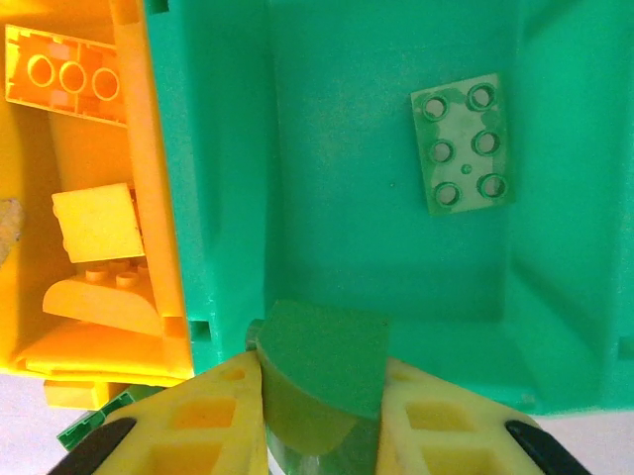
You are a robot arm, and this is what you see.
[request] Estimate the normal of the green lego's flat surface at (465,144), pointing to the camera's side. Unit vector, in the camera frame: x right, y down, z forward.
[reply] x=-0.22, y=0.23, z=-0.95
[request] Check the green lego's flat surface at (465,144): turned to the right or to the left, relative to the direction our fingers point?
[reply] to the left
